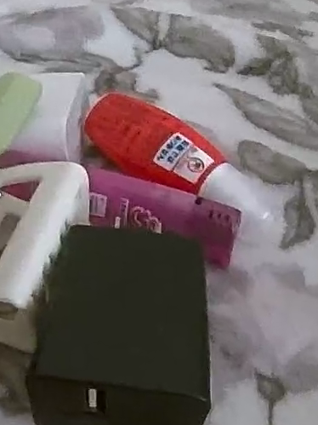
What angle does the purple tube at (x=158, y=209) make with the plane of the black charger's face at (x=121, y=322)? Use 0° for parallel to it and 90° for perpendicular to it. 3°
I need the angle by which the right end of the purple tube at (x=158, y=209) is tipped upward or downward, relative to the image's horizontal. downward by 15°
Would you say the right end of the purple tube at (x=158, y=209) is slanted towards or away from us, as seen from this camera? towards us
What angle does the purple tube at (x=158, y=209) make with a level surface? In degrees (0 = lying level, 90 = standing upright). 3°
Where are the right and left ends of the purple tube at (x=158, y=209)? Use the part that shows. (x=239, y=233) and (x=76, y=190)
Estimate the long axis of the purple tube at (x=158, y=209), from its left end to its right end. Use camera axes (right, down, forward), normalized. [0.95, 0.24, -0.20]
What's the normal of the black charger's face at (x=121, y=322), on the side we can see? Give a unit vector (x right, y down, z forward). [0.10, -0.74, -0.66]
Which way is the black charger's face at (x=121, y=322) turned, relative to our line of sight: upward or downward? upward
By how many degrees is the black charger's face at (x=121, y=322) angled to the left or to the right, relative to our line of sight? to the right by 4°
